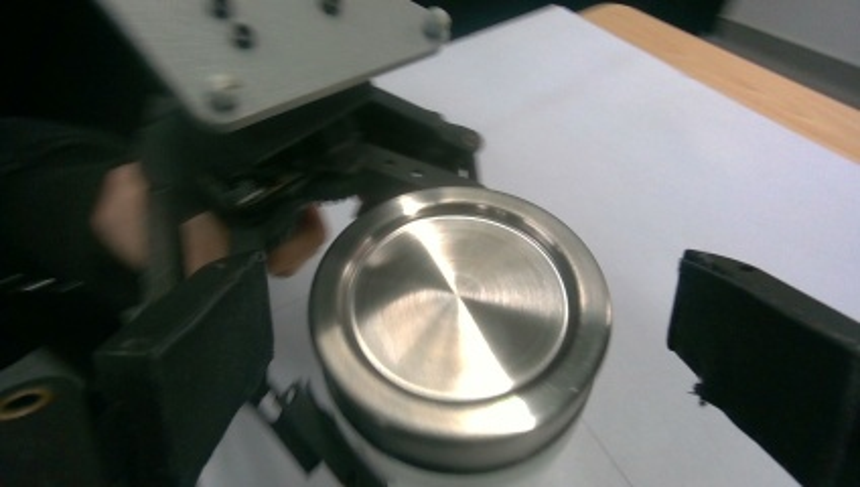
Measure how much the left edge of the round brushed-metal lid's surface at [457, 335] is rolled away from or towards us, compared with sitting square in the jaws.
1 deg towards
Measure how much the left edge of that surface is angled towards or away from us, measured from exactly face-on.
5 deg towards
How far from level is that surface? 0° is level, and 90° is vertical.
8 deg
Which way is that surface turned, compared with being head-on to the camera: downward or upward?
Up
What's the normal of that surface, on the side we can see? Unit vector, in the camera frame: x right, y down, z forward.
x=0.03, y=-0.56, z=-0.83
